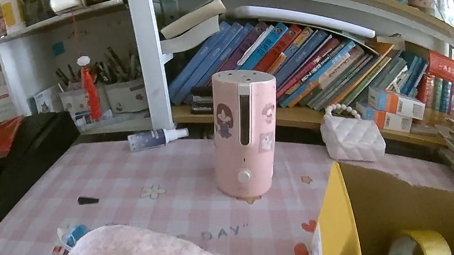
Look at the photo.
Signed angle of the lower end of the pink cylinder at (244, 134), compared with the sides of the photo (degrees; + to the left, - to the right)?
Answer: -1
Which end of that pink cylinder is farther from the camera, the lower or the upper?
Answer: the lower end
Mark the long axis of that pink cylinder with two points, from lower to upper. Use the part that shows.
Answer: (243, 198) and (242, 70)
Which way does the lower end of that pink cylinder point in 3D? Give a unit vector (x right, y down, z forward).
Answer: x=0.02, y=0.93, z=0.37
